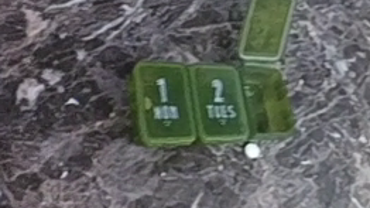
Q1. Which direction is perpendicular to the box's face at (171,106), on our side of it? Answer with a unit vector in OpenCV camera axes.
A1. (0.34, -0.34, -0.88)

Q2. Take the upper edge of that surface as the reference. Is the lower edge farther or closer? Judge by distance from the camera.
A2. Closer

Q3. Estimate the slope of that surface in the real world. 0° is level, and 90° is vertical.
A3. 1 degree

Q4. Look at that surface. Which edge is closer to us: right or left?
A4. The left edge

